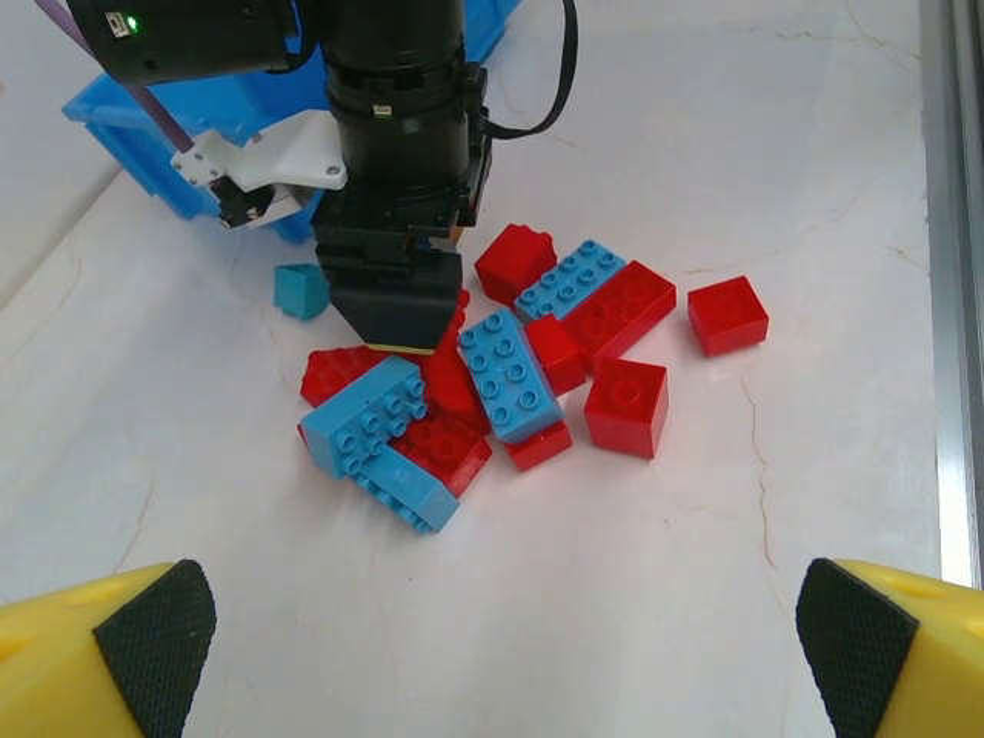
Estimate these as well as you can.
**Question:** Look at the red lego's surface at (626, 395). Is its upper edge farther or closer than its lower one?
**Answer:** Farther.

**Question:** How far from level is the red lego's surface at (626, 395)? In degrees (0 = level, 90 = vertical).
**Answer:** 6°.

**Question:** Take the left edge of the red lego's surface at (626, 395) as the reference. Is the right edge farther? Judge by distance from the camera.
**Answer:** No.

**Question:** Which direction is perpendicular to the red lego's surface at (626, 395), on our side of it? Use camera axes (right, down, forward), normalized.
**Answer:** (-0.34, -0.46, -0.82)

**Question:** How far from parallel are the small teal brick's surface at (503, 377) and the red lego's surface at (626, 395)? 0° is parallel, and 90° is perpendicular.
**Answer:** 8°.

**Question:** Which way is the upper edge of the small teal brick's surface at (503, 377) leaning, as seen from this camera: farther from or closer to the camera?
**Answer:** Farther from the camera.

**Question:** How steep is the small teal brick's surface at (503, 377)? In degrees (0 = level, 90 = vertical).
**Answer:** 14°.

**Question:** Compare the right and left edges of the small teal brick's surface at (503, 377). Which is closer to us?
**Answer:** The right edge.

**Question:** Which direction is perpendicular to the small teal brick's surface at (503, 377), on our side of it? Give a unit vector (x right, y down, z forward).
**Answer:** (-0.42, -0.34, -0.84)

